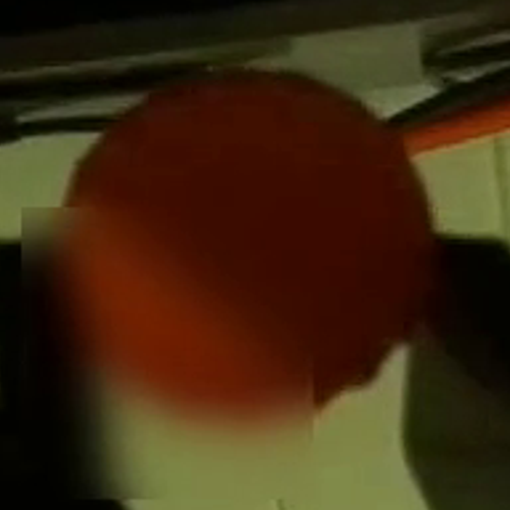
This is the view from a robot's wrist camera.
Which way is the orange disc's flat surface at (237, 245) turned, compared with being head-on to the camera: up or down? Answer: up
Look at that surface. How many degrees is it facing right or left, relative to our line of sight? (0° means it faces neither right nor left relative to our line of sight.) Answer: 7 degrees right
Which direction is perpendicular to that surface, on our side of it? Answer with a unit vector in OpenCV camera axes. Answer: [0.12, -0.14, -0.98]
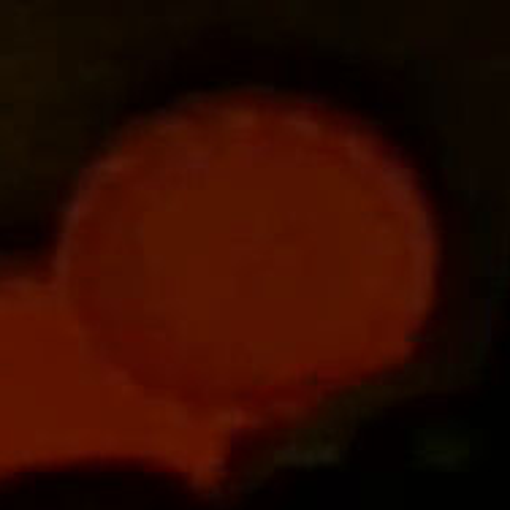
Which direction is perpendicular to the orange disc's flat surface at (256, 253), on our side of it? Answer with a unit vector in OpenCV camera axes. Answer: [-0.14, 0.51, -0.85]
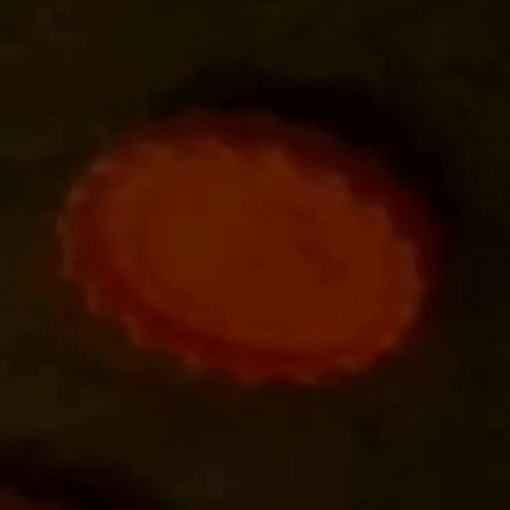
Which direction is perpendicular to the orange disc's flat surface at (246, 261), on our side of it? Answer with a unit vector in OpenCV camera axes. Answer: [-0.39, 0.66, -0.65]
